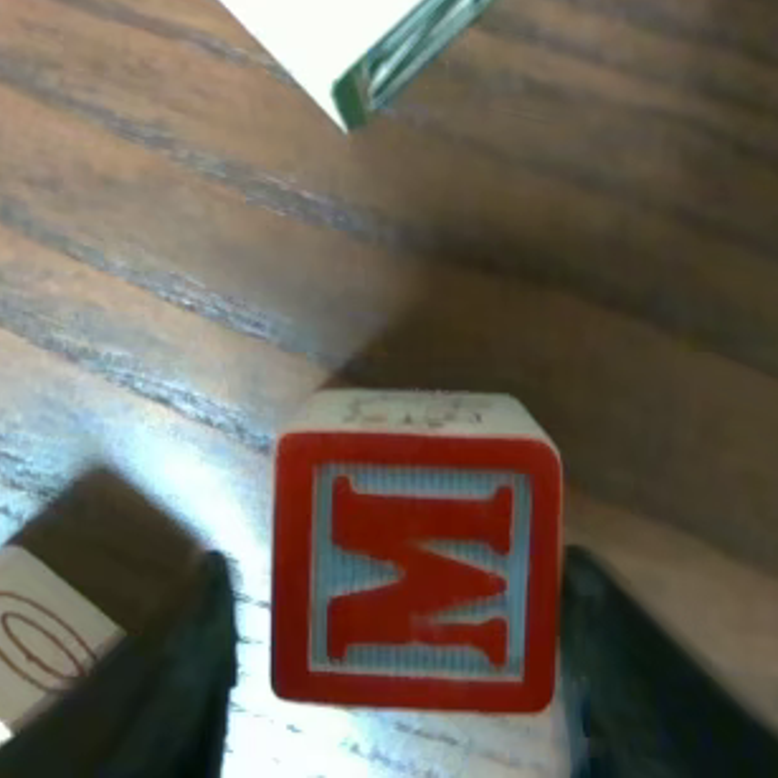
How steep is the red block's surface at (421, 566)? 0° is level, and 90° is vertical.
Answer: 1°
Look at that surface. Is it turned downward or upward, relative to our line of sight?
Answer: down
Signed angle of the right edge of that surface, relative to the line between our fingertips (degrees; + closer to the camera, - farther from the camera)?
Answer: 2
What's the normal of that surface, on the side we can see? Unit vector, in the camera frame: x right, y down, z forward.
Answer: [-0.02, 0.12, -0.99]
